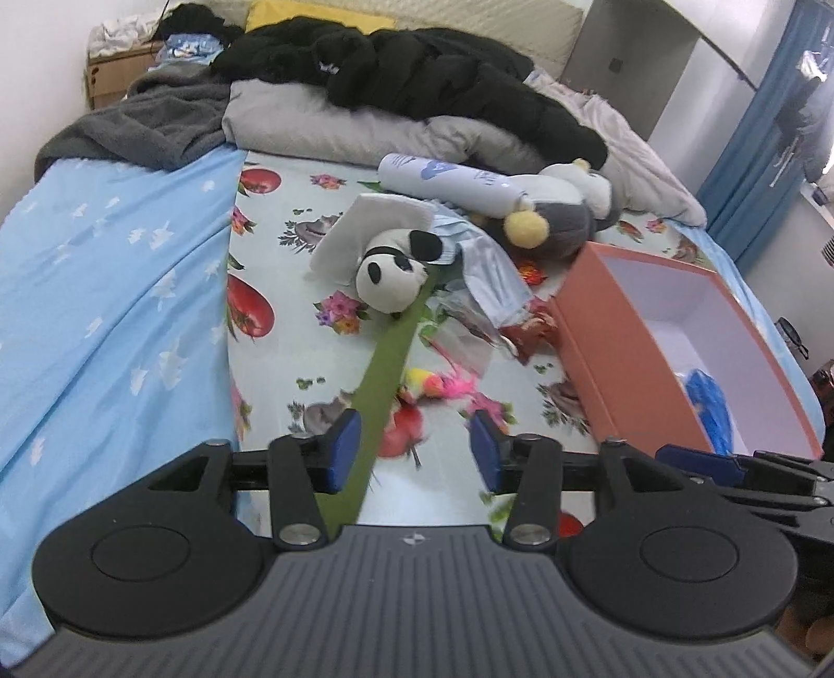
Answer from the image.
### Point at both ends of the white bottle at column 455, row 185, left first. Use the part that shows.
column 378, row 169 and column 531, row 205

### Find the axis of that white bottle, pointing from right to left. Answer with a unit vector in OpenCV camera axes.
x=-0.83, y=-0.38, z=0.41

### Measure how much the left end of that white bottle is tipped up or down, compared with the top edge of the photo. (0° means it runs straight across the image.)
Up by 13°

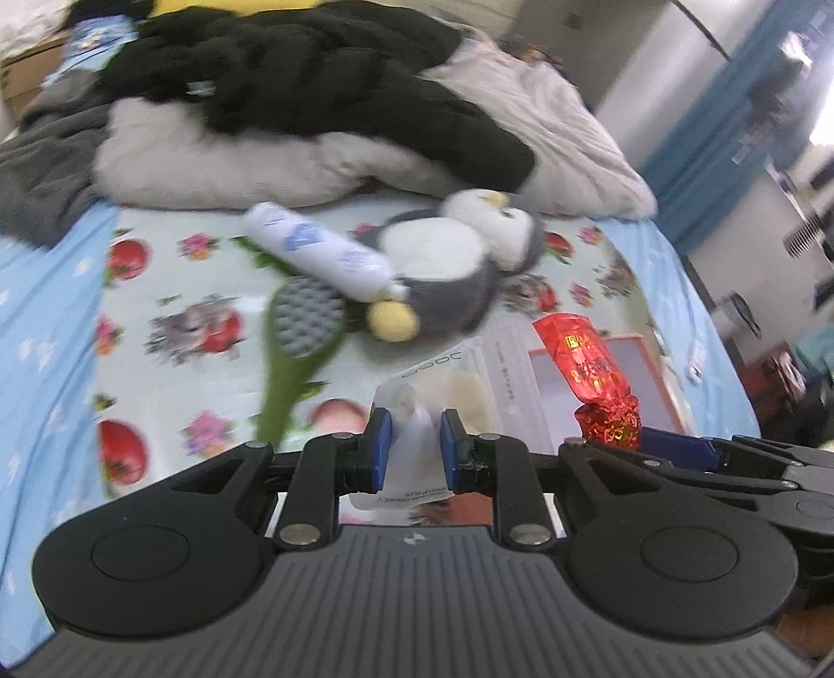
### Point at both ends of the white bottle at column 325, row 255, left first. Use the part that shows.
column 244, row 213 and column 406, row 298

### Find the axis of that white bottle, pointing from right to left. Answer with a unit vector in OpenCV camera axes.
x=-0.85, y=-0.48, z=0.23

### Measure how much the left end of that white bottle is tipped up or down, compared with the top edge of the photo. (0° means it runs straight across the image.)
Up by 28°

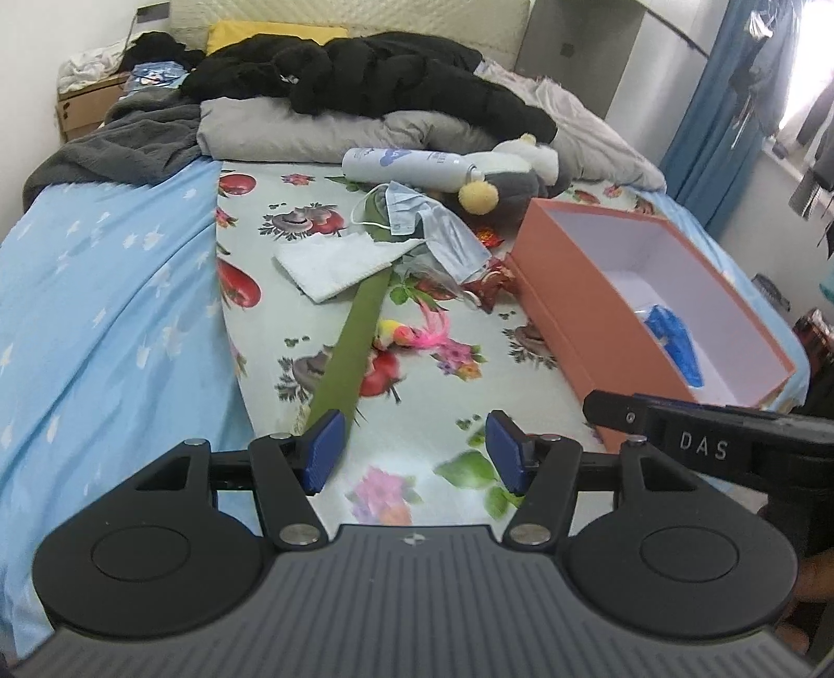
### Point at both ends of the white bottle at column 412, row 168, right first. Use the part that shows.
column 483, row 177 and column 342, row 162

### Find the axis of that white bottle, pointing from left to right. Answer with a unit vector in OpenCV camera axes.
x=0.88, y=0.28, z=-0.37

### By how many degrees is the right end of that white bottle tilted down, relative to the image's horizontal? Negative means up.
6

